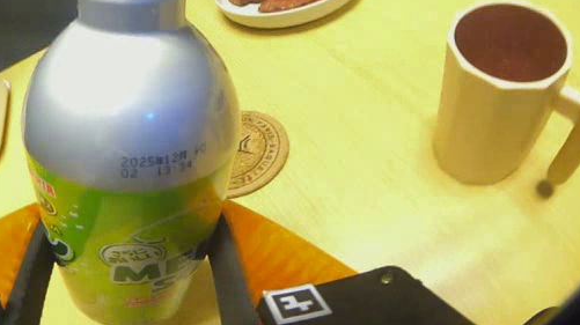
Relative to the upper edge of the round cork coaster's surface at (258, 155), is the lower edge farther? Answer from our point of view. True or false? False.
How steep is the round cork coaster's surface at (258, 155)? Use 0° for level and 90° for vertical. 1 degree.
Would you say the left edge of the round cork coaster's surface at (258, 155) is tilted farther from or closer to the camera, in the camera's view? Farther from the camera.
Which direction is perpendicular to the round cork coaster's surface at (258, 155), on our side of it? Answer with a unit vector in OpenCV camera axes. [-0.14, -0.50, -0.86]
